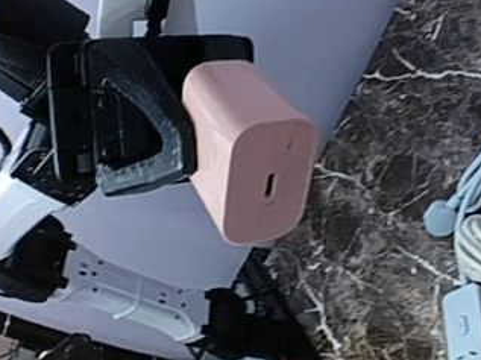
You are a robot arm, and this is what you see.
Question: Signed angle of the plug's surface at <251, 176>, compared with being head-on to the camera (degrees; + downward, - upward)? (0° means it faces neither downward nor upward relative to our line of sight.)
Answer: 37

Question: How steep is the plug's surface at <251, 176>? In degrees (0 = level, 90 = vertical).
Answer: 78°

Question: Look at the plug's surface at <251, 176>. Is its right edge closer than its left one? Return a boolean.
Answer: False

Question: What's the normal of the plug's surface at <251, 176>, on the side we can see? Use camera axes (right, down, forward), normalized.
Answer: [0.35, 0.56, -0.75]

